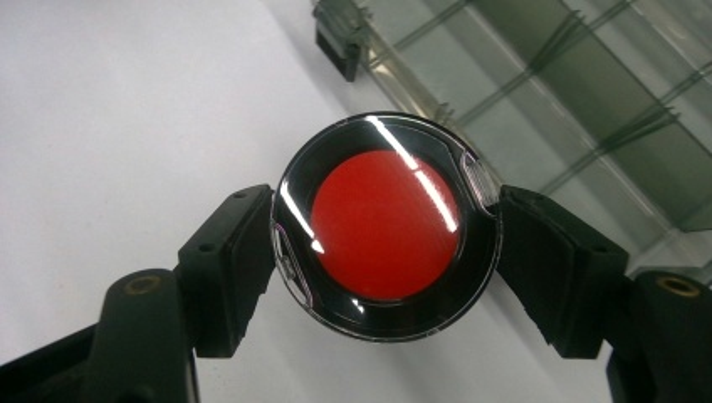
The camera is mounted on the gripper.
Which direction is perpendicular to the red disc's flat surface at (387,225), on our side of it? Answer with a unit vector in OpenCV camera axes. [-0.02, -0.01, -1.00]
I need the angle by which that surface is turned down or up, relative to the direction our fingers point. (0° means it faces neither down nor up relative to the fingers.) 18° up.
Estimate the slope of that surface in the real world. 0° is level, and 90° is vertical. 8°.
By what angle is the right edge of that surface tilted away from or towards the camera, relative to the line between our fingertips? 1° towards.
